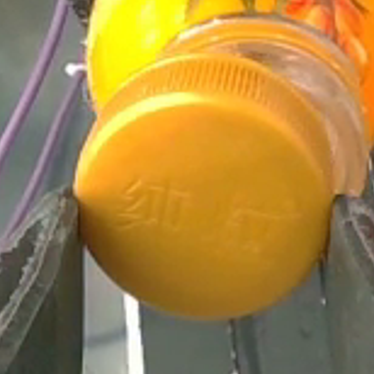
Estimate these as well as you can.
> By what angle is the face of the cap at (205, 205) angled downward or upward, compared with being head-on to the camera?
Downward by 24 degrees
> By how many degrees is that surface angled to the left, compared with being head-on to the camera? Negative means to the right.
5
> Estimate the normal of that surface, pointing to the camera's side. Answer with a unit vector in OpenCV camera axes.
[-0.10, 0.38, -0.92]
